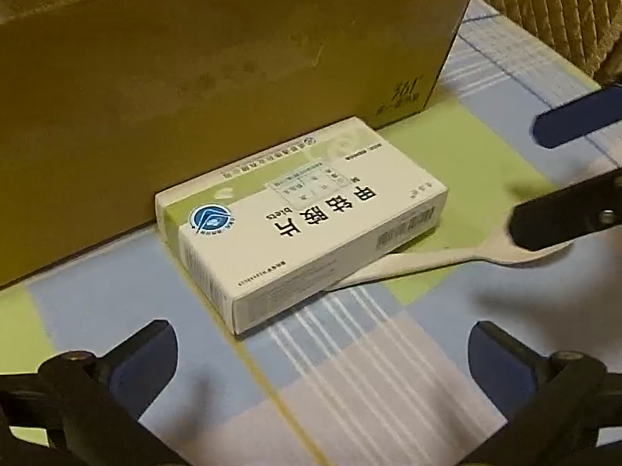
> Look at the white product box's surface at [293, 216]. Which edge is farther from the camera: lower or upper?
upper
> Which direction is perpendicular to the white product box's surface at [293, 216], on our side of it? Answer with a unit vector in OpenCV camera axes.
[0.11, -0.65, -0.75]
